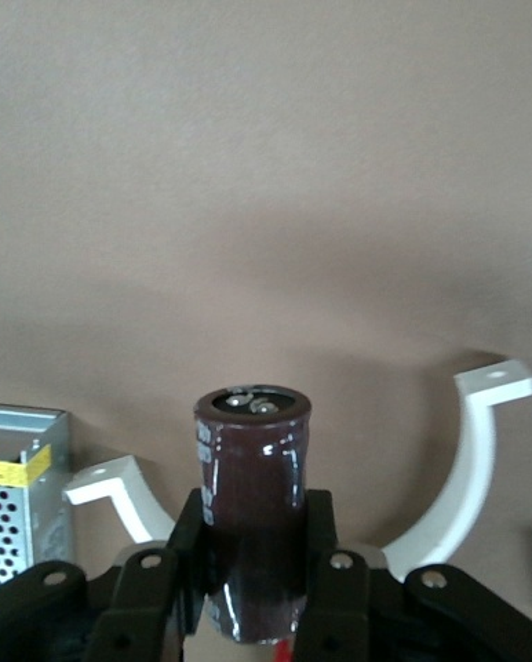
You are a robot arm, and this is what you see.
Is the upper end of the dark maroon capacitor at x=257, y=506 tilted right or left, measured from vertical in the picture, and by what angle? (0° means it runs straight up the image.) Left by 1°.
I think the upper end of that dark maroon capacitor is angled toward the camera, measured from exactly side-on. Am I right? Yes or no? Yes.
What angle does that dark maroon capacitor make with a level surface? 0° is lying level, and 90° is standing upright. 5°.
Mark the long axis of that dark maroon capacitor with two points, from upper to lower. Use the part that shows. x=255, y=386 and x=259, y=642
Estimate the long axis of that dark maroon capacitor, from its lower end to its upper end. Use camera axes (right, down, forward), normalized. [-0.01, -0.99, -0.17]
